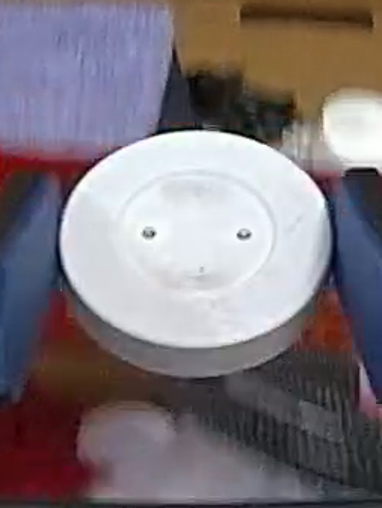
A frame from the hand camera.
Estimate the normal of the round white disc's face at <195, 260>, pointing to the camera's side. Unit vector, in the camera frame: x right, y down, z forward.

[0.01, -0.51, -0.86]

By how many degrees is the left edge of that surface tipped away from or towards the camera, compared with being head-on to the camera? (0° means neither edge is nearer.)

1 degree towards the camera

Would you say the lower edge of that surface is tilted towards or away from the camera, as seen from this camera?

towards the camera

